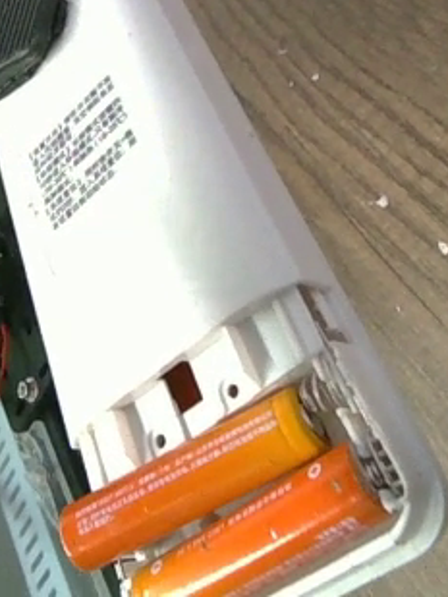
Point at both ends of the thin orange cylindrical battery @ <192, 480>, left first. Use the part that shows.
<66, 549> and <310, 415>

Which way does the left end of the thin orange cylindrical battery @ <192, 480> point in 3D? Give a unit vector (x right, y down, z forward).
x=-0.81, y=0.50, z=0.30

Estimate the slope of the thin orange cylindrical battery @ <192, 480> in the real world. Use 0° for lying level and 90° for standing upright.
20°

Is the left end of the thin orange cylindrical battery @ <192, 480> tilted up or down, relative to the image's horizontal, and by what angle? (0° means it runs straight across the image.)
down by 29°

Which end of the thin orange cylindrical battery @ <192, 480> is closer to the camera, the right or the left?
right

